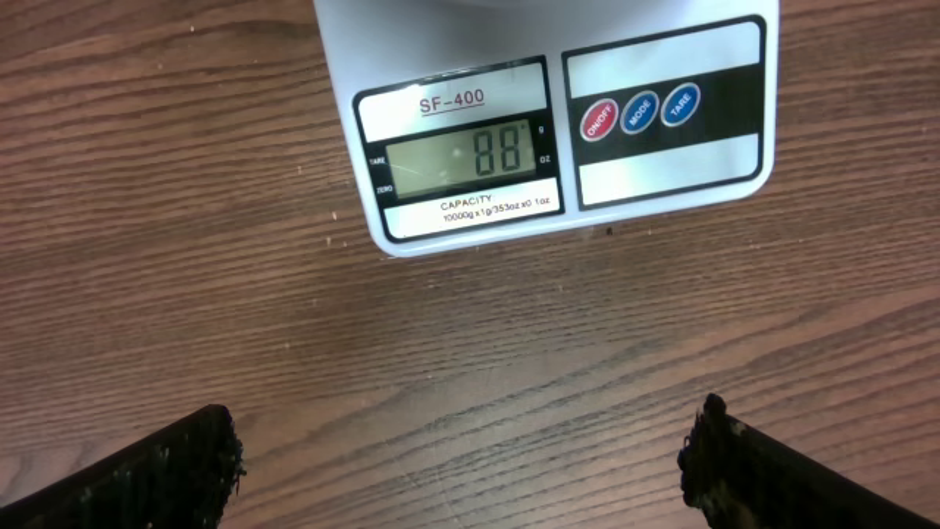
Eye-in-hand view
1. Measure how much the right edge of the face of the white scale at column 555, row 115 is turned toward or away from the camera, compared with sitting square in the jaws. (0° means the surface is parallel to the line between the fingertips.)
0 deg
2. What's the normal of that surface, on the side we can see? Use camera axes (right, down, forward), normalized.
[0.00, 0.33, -0.95]
